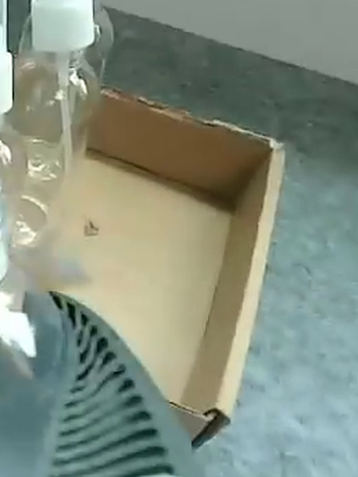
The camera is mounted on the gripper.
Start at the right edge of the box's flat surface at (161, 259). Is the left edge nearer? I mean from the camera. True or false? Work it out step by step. Normal (right, down, forward): [0.29, -0.64, -0.71]
Result: True.
